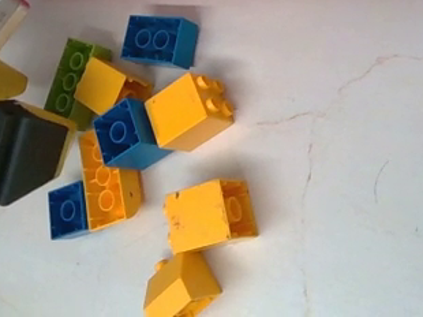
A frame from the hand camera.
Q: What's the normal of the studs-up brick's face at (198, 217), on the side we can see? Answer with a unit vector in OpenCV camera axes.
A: (-0.54, -0.08, -0.84)
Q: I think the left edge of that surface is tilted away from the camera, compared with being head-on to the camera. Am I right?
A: Yep
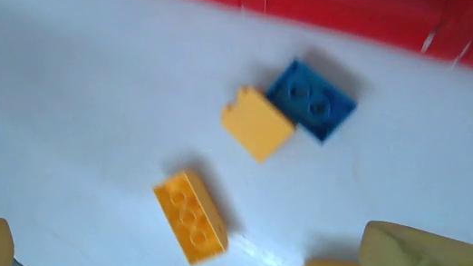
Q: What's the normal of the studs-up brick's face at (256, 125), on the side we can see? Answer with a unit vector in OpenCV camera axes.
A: (-0.28, 0.11, -0.95)
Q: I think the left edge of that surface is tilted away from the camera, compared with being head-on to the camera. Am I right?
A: Yep
